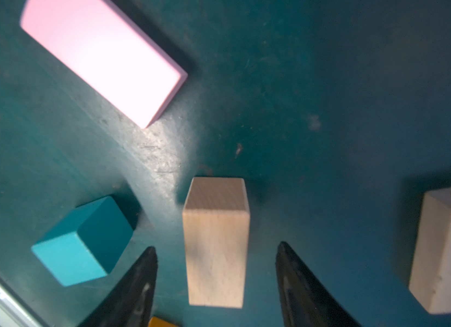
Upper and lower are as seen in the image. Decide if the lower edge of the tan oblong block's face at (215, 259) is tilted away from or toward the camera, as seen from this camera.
away from the camera

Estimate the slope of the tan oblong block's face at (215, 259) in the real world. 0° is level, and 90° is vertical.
3°

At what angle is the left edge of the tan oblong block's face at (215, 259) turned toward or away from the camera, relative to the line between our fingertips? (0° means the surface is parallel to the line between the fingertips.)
away from the camera by 4°

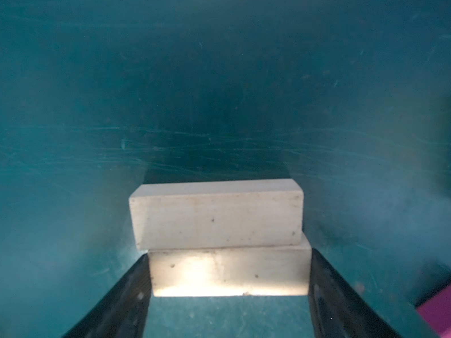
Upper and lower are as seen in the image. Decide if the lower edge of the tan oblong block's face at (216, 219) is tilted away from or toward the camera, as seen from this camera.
away from the camera

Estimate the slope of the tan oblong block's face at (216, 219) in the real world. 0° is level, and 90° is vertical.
1°

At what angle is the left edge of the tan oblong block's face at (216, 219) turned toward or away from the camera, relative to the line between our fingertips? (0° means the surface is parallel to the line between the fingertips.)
away from the camera by 1°

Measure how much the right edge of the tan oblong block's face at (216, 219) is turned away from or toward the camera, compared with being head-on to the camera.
toward the camera by 2°

